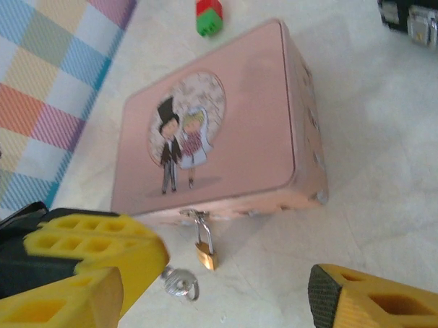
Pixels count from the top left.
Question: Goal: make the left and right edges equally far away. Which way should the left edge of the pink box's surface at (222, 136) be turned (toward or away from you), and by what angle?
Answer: turn it 38 deg toward me

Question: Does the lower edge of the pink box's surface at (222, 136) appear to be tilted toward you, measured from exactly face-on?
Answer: yep

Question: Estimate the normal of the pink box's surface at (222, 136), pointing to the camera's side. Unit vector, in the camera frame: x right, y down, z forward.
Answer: [-0.58, -0.30, -0.76]

